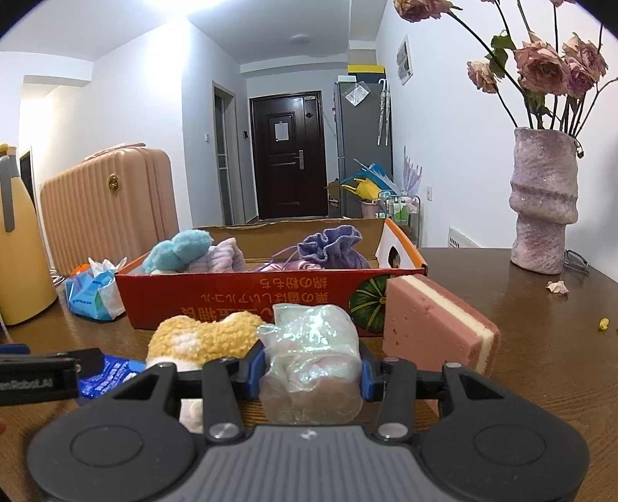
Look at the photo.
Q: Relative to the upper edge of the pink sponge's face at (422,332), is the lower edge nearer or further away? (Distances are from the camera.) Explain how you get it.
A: Normal (right, down, forward): [-0.97, 0.12, -0.23]
Result: further away
